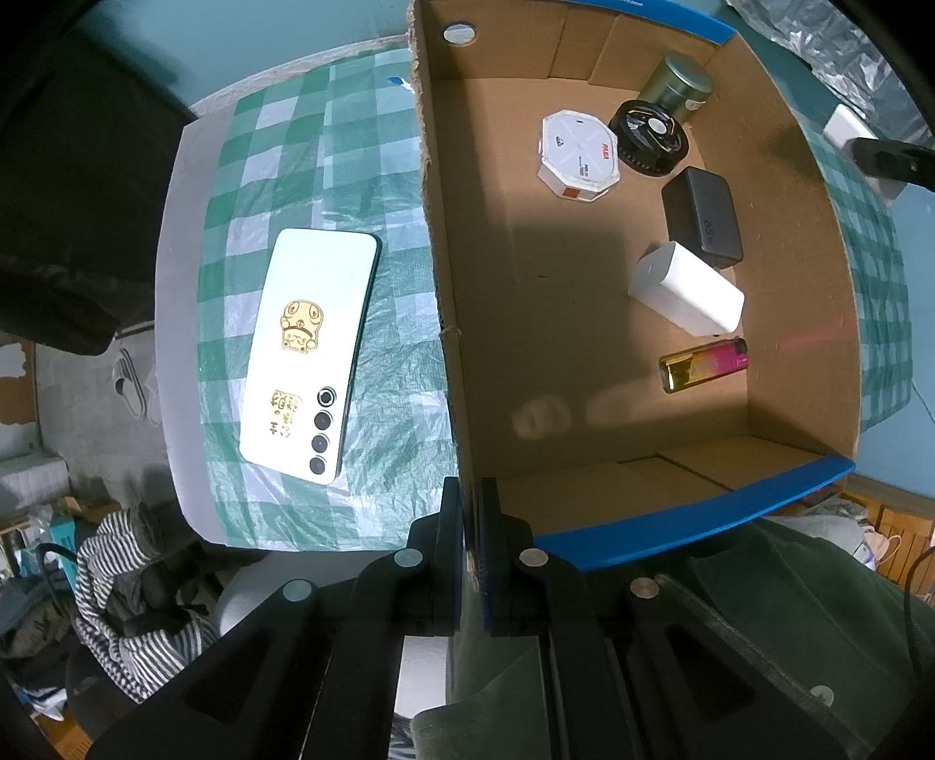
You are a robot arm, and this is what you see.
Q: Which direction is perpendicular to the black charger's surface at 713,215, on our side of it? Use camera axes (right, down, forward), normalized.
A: x=-0.01, y=0.03, z=-1.00
